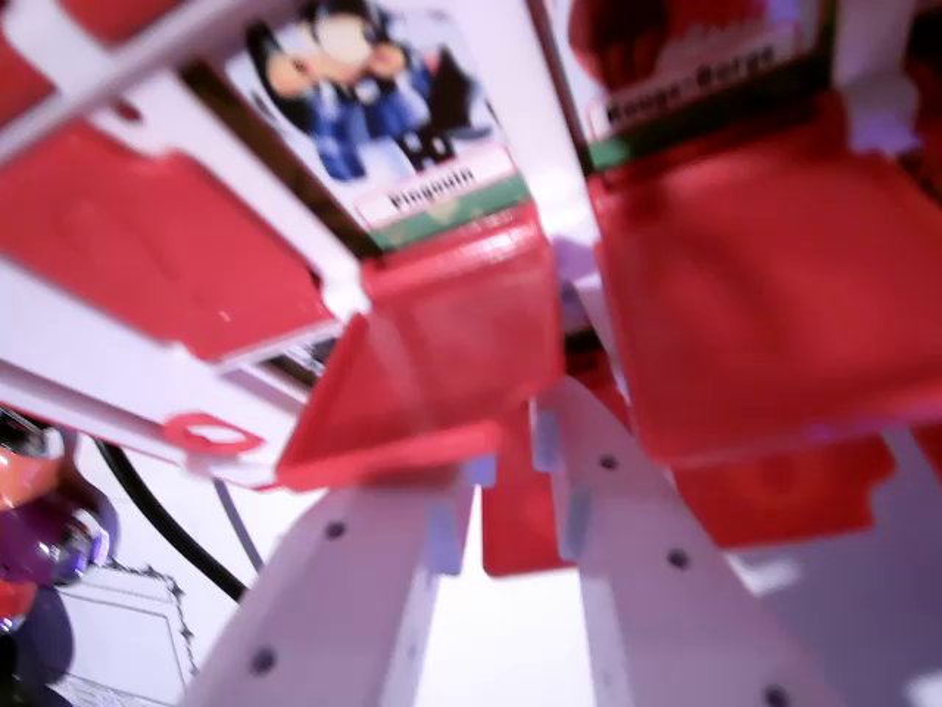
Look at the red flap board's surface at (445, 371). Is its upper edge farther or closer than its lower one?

farther

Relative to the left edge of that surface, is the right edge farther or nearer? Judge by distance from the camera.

nearer

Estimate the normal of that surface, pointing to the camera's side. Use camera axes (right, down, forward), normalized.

[-0.37, -0.65, -0.66]

